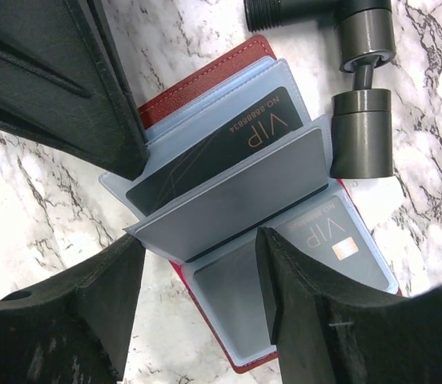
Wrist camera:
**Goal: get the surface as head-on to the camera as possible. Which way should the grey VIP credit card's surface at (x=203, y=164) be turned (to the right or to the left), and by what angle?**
0 deg

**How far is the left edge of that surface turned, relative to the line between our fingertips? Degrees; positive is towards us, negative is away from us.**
3

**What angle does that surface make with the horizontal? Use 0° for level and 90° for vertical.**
14 deg

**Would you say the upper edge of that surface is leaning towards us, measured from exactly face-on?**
yes

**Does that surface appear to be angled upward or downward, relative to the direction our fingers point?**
up

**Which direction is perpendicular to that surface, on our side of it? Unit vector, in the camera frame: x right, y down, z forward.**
[0.06, 0.34, -0.94]

